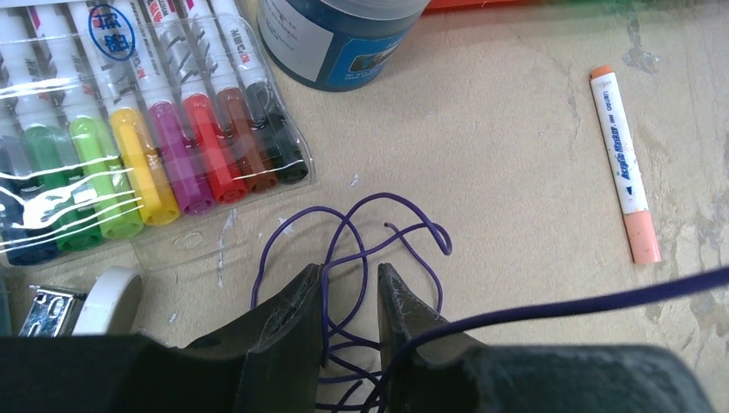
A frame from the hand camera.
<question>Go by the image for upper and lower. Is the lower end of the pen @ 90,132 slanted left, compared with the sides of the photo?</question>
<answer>No.</answer>
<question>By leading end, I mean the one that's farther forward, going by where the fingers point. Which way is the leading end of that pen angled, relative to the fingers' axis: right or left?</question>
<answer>Left.</answer>
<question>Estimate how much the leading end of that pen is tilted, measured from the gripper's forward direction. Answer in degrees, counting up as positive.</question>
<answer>37</answer>
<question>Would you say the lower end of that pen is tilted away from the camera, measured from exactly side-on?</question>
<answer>No.</answer>
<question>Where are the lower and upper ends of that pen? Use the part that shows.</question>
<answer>128,237 and 41,4</answer>
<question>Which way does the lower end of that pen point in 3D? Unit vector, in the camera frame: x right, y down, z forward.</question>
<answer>(0.40, 0.91, -0.09)</answer>
